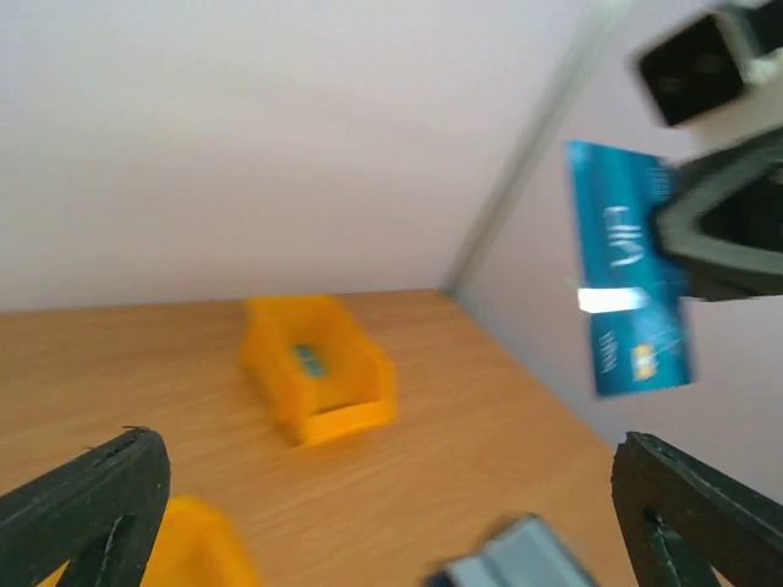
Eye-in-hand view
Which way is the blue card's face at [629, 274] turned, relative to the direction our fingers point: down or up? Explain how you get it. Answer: Normal (right, down, forward): x=0.36, y=-0.14, z=-0.92
Fingers: x=0.01, y=-0.44, z=0.90
Result: up
